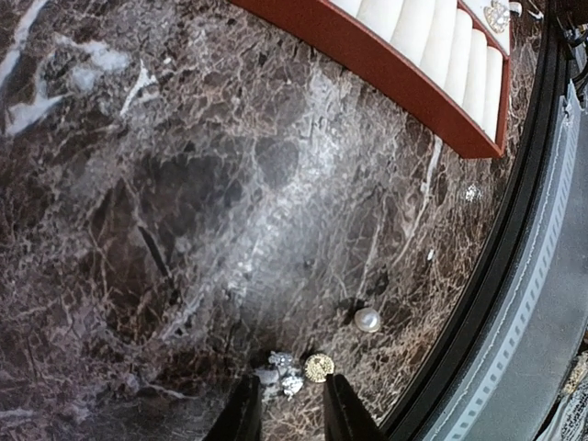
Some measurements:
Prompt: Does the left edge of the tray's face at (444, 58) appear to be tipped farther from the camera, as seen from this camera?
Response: no

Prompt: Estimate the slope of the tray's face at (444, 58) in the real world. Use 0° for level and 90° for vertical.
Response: 2 deg

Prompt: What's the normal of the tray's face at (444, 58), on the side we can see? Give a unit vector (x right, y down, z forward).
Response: x=0.45, y=0.11, z=-0.89

